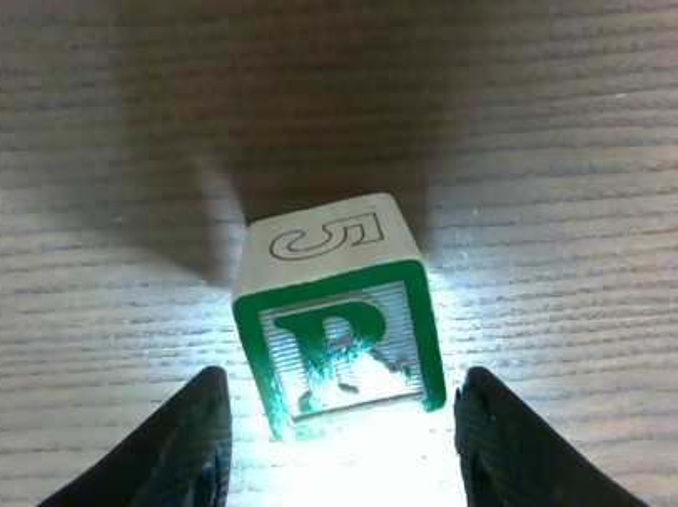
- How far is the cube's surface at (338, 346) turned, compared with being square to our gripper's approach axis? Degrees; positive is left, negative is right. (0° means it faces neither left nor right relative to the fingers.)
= -3
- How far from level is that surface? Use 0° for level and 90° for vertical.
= 5 degrees.
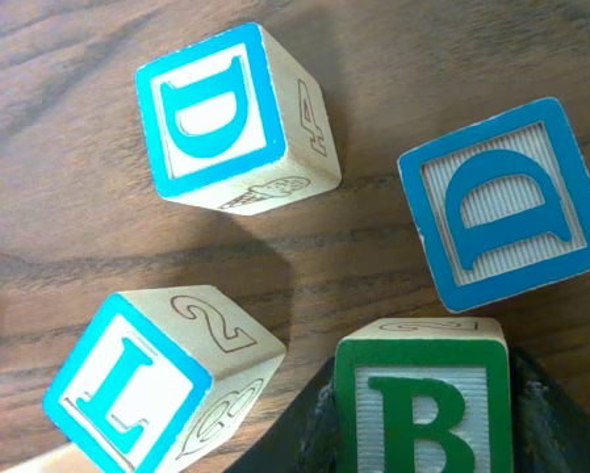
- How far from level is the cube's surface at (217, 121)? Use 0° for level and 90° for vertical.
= 0 degrees.
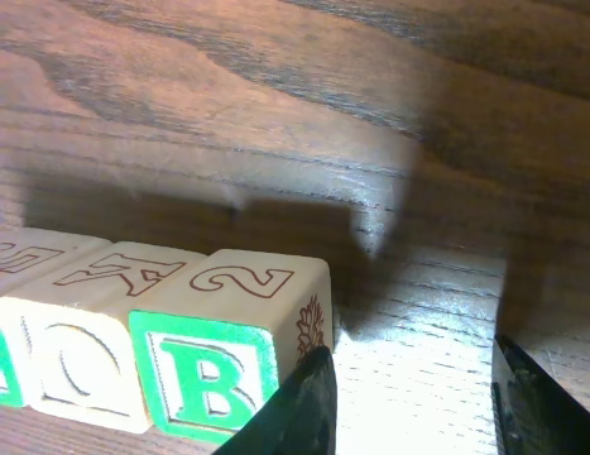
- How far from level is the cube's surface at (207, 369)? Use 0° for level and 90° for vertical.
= 3 degrees.
